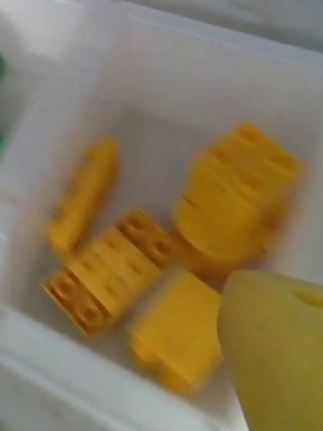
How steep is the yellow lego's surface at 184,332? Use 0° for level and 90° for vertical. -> 2 deg
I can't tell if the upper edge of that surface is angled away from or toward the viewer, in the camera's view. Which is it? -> away
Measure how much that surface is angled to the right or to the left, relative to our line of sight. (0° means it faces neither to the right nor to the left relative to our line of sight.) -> 5 deg right
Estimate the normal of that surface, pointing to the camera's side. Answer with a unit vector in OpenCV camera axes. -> x=0.05, y=-0.39, z=-0.92
